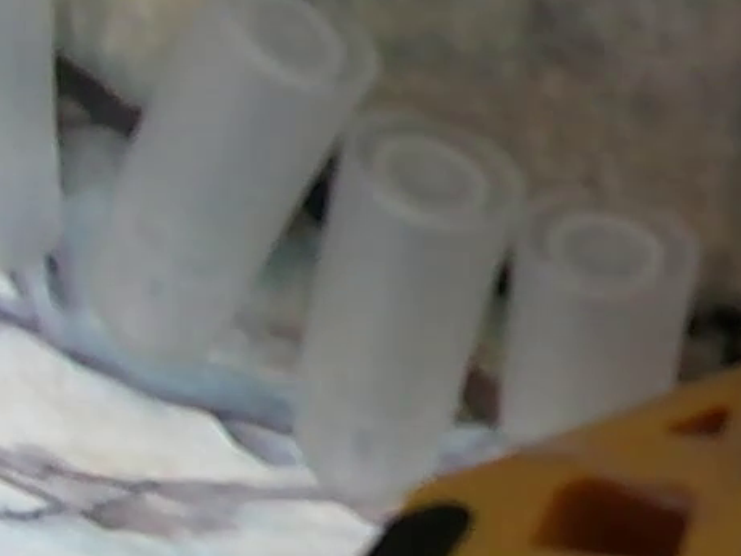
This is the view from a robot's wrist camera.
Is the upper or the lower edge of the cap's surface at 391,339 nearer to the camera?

upper

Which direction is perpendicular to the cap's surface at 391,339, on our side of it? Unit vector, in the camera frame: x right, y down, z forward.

x=-0.17, y=0.64, z=-0.75

